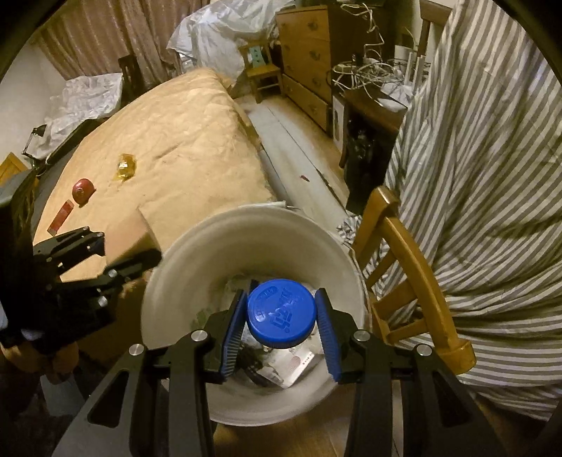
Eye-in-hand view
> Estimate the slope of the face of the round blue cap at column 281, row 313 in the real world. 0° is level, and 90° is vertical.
15°
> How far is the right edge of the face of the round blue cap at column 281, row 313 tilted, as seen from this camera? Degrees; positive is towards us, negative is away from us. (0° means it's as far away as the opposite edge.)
0
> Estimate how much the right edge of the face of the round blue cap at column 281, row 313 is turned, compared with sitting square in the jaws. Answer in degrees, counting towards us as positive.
0
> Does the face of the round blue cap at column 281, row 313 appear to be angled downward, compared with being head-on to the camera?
no
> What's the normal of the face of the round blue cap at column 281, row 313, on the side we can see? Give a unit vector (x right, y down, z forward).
x=0.00, y=-0.71, z=-0.71
